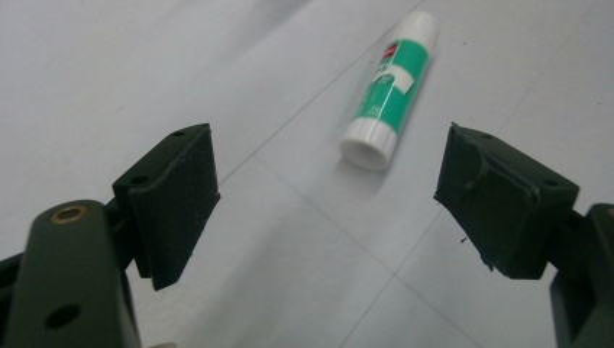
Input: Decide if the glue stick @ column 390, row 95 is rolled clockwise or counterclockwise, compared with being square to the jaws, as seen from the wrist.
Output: clockwise
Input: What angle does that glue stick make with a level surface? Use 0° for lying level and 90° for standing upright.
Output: 3 deg
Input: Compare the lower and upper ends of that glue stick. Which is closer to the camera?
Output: lower
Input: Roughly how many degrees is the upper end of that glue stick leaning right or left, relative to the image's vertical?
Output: 23 deg right
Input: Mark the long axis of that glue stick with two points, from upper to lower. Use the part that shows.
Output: column 425, row 11 and column 360, row 167
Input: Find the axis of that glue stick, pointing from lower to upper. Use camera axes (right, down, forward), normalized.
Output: (0.41, -0.85, 0.33)
